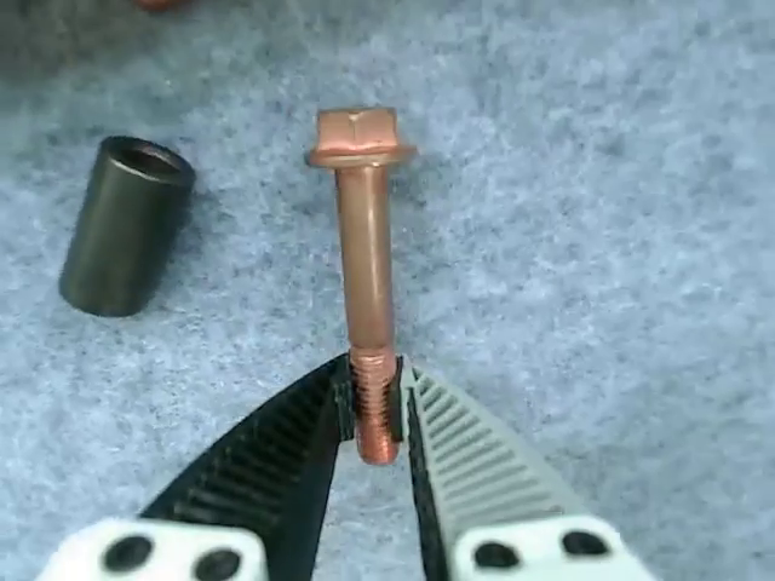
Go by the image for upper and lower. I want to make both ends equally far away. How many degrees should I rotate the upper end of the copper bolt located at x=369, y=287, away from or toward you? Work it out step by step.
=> Ends: upper x=359, y=108; lower x=377, y=464
Axis, lower to upper (right, down, forward): [-0.03, -0.89, -0.46]
Result: turn it away from me by 30 degrees
